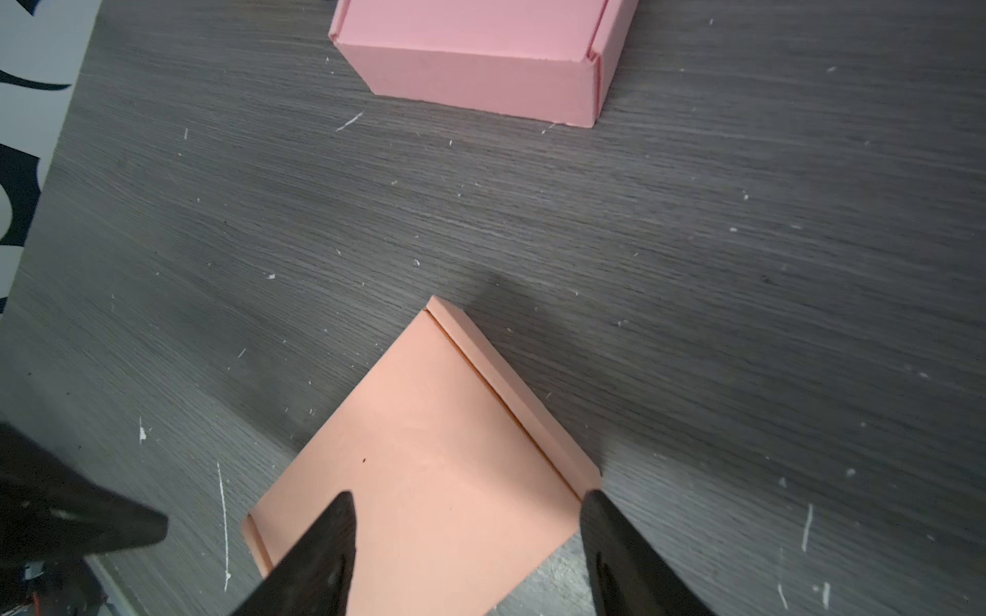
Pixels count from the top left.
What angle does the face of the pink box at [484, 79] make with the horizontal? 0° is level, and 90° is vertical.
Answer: 88°.
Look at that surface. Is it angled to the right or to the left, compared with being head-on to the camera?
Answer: To the left.
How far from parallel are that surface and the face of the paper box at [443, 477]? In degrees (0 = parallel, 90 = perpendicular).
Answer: 88°.
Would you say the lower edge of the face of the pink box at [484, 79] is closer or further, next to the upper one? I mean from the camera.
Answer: Further.
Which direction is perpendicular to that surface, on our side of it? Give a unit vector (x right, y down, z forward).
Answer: [-0.36, 0.93, -0.05]
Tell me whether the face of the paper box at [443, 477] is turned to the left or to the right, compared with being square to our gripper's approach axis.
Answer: To the left.
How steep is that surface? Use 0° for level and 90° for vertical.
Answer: 1°.
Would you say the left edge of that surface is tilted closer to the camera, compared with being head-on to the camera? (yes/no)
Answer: No.
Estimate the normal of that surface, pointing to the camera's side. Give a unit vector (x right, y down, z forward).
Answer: [-0.30, -0.14, -0.94]
